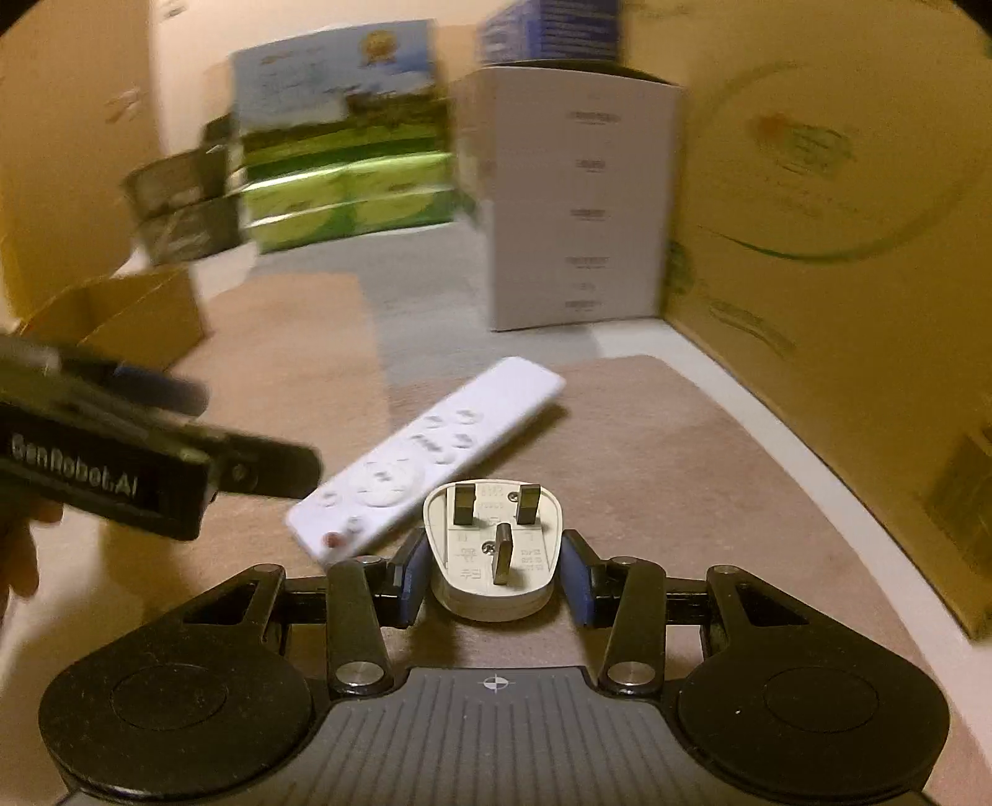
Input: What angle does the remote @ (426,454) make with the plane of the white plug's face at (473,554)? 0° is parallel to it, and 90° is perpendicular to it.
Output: 8°
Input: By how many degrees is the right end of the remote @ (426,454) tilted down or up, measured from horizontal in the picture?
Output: 37° up
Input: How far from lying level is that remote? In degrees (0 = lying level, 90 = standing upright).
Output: 5°
